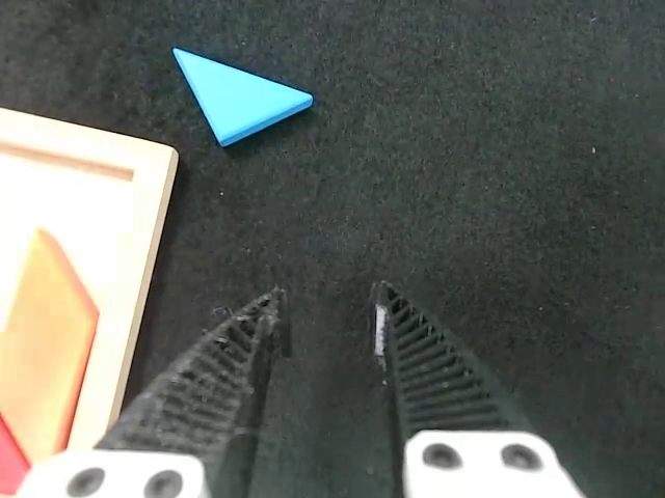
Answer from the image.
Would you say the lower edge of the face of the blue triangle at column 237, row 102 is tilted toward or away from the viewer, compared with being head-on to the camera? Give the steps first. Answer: Normal (right, down, forward): (0.11, -0.07, -0.99)
Result: toward
